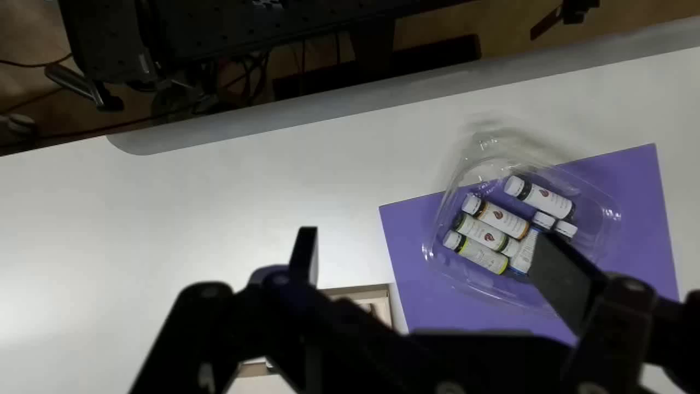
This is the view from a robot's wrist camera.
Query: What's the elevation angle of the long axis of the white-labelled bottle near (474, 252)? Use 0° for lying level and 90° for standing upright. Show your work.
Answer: Ends: left (444, 236); right (506, 268)
Axis, right to left (right, down, forward): x=-0.89, y=-0.46, z=0.07
Up: x=-0.07, y=0.12, z=-0.99
Result: 4°.
